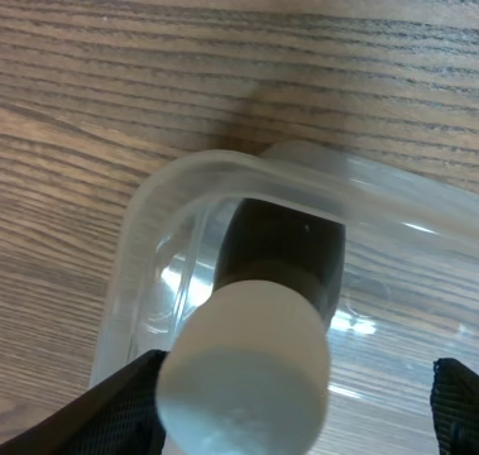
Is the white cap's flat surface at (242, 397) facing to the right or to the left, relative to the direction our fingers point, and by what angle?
2° left

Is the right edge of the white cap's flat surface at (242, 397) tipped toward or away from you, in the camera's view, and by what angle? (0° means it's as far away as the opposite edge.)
11° toward

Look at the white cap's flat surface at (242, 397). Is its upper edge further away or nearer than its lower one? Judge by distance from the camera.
nearer

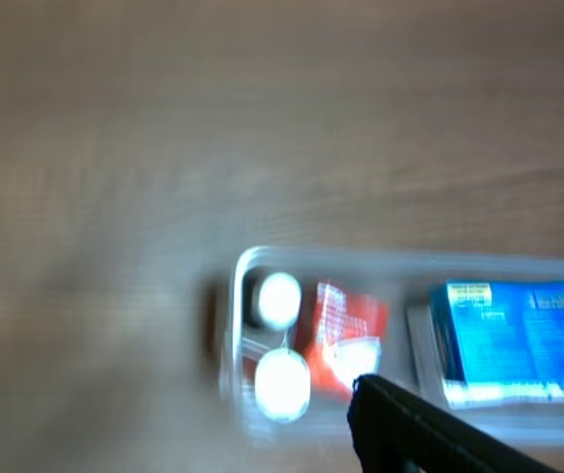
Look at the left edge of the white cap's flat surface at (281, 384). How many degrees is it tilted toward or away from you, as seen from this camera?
18° toward

